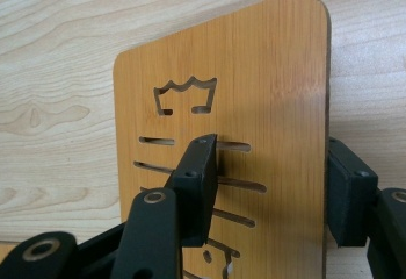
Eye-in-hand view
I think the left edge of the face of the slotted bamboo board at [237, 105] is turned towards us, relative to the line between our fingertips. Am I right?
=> no
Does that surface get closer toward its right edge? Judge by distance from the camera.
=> yes
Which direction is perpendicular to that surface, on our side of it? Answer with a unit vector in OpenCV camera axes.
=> x=-0.68, y=0.07, z=-0.73
